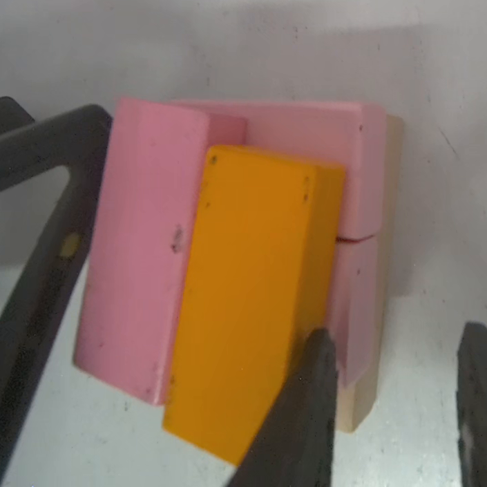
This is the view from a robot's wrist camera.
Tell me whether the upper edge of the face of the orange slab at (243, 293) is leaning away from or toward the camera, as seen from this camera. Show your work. Normal (right, down, forward): (-0.58, 0.17, -0.80)
Result: toward
